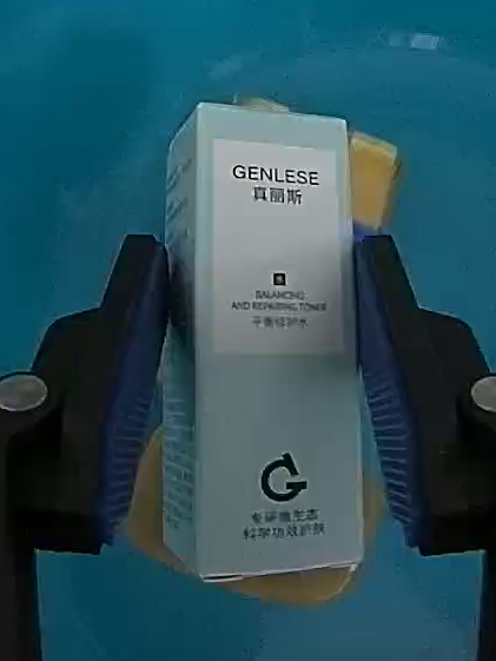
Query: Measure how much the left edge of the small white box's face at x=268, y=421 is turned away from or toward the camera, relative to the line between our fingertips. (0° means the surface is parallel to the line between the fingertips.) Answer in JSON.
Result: {"direction": "toward", "degrees": 18}
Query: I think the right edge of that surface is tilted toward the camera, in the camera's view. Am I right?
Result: nope
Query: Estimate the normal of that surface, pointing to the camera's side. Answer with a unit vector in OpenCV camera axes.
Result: x=0.30, y=0.01, z=-0.95
